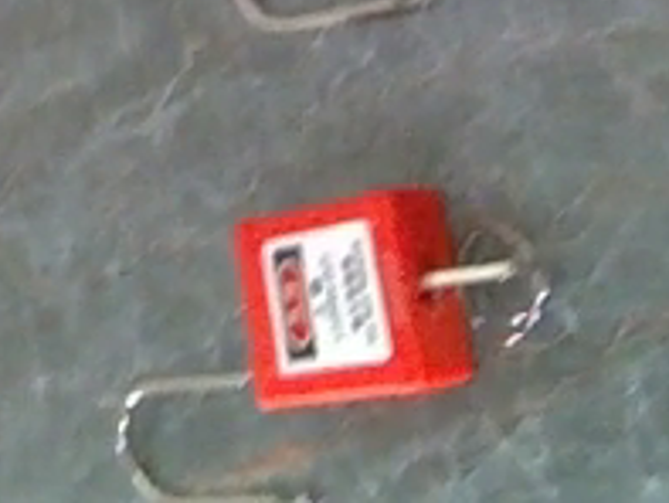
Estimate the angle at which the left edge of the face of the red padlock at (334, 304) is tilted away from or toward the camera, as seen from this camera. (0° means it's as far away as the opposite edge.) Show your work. Normal (right, down, forward): (-0.59, 0.01, -0.81)
Result: 36 deg away.
